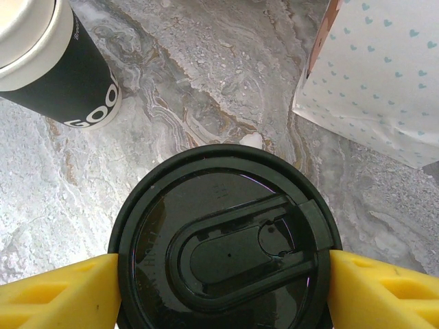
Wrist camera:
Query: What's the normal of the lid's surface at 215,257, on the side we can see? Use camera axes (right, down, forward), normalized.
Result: (-0.05, -0.35, -0.94)
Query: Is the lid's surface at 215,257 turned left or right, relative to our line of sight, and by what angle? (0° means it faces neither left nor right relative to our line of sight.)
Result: 4° left.
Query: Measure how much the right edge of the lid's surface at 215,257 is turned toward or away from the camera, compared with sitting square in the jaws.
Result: 2° toward the camera.
